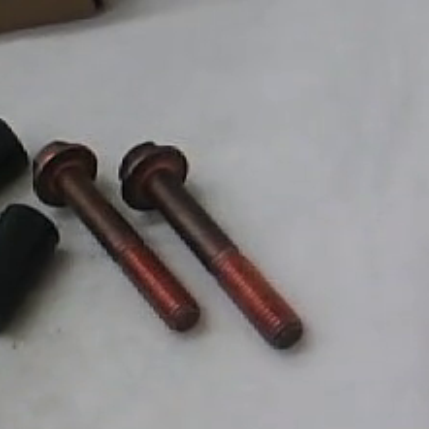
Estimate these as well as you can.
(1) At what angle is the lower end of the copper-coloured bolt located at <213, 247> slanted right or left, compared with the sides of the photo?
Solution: right by 40 deg
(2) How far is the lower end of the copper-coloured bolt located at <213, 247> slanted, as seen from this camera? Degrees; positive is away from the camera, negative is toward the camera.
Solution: -39
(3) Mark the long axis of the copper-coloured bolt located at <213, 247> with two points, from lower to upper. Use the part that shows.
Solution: <294, 345> and <131, 149>
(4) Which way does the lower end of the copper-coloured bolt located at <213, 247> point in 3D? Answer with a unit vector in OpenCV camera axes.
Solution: [0.51, 0.58, -0.64]
